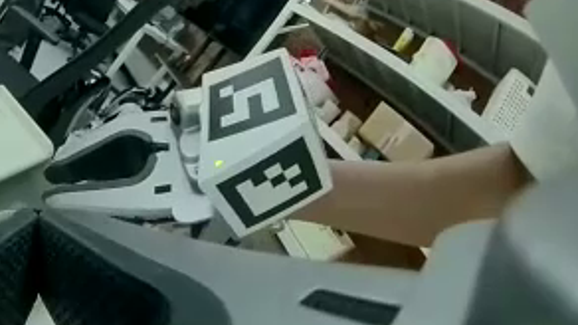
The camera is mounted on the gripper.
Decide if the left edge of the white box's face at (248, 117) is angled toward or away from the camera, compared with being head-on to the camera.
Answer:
away
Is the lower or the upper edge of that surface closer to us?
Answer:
lower
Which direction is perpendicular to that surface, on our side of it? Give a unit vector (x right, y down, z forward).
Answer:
x=-0.14, y=-0.60, z=-0.79
